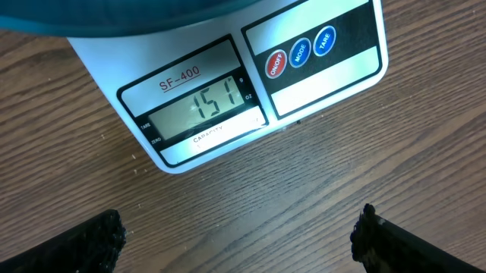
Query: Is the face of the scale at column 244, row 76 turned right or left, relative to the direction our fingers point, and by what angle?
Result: 9 deg right
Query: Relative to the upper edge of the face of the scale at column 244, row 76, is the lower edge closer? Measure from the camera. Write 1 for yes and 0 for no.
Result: 0
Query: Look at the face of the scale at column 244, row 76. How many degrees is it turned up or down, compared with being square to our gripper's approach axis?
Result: 0 deg
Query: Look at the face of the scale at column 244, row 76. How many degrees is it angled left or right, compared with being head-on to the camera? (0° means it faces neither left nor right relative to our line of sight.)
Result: 9 deg right
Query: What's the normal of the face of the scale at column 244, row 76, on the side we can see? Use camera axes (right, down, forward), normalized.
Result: x=0.15, y=0.44, z=-0.89
